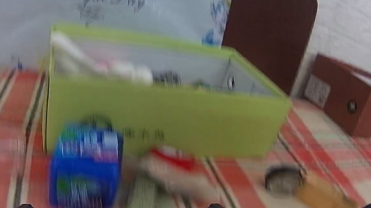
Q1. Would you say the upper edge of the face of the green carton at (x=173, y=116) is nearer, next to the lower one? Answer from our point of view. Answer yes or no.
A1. Yes

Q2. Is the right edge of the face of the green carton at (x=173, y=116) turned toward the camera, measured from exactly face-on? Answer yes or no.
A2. No

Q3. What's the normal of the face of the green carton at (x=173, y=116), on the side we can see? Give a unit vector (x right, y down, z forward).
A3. [0.34, 0.53, -0.78]

